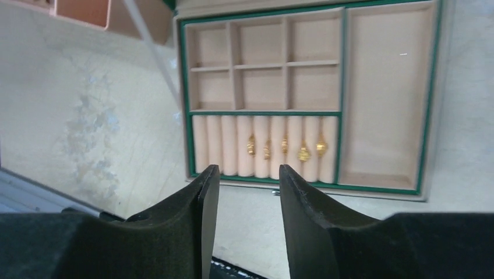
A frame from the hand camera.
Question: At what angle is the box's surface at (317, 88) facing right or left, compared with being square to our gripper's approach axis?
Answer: left by 20 degrees

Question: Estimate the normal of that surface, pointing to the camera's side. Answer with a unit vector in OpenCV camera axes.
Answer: [-0.29, 0.21, -0.93]

